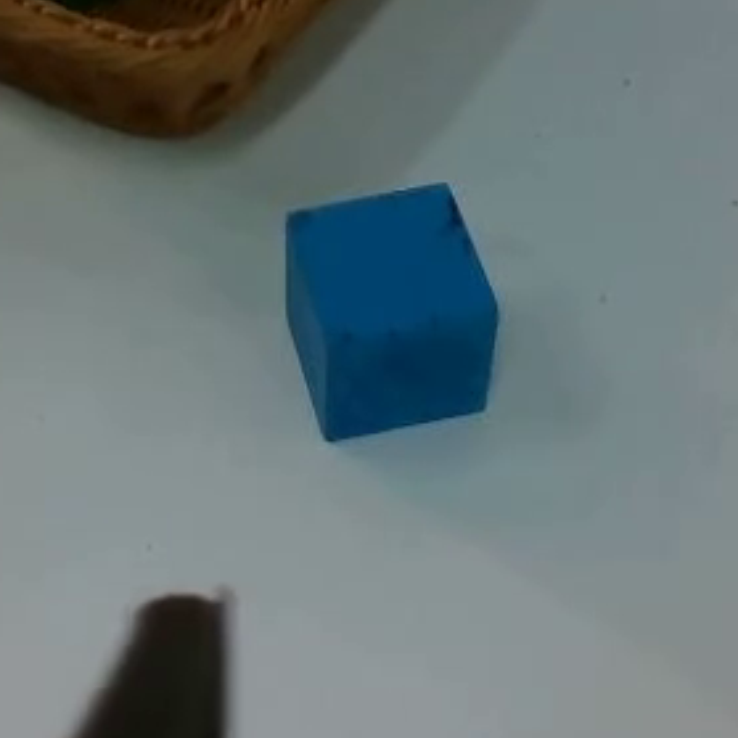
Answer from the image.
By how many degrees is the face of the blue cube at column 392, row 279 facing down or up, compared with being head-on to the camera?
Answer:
up by 40°
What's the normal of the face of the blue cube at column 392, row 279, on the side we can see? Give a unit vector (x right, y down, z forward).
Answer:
x=0.02, y=-0.60, z=-0.80
